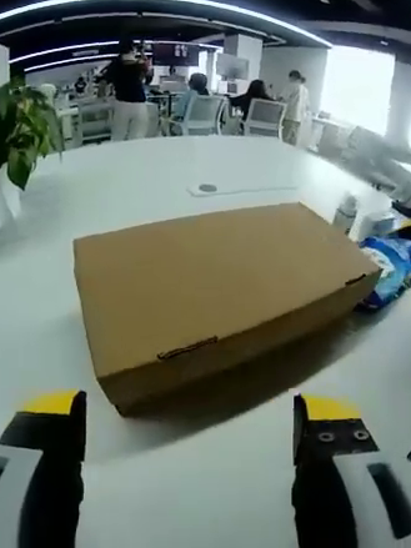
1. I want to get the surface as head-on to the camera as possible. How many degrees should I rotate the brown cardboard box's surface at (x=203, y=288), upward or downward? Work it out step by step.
Normal (right, down, forward): x=0.07, y=-0.75, z=-0.66
Result: turn it 45 deg down
